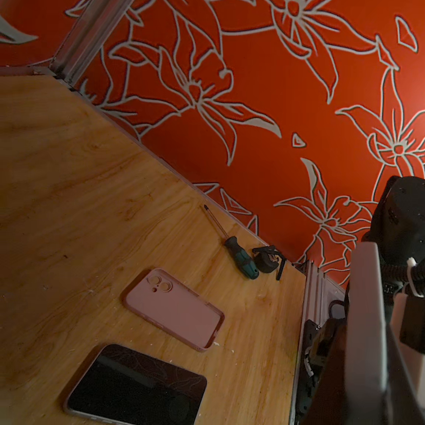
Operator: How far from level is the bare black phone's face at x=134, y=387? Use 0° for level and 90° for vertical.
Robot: 2°
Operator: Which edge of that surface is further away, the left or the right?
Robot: The right edge
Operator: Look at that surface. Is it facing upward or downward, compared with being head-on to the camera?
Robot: Up
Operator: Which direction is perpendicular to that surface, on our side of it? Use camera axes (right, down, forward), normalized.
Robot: (0.53, -0.57, -0.63)
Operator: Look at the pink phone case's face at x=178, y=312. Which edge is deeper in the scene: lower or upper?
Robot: The upper edge
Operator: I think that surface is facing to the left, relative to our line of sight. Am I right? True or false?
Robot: False
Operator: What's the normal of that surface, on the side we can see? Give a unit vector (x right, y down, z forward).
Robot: (0.54, -0.59, -0.60)
